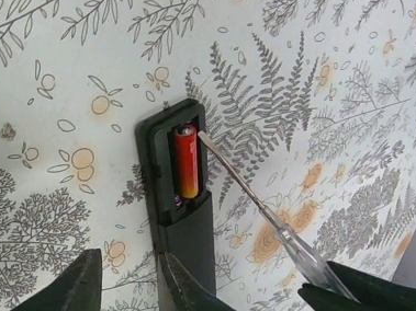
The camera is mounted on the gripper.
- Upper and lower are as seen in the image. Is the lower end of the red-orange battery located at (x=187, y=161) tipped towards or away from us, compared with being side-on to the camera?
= Away.
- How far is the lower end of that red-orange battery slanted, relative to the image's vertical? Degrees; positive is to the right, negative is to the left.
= 4
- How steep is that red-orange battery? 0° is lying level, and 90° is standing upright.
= 1°.
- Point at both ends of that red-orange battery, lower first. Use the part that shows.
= (x=189, y=198) and (x=184, y=124)
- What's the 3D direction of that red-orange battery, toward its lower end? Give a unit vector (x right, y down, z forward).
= (0.03, 0.83, 0.55)
